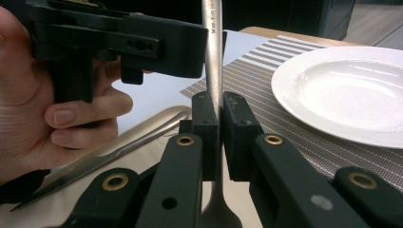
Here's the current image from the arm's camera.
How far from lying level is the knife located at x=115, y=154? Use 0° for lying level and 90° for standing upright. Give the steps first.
Ends: left x=10, y=208; right x=189, y=116
Axis, right to left (right, down, forward): x=-0.85, y=0.44, z=-0.30
Up: x=-0.16, y=-0.77, z=-0.62
Result: 1°

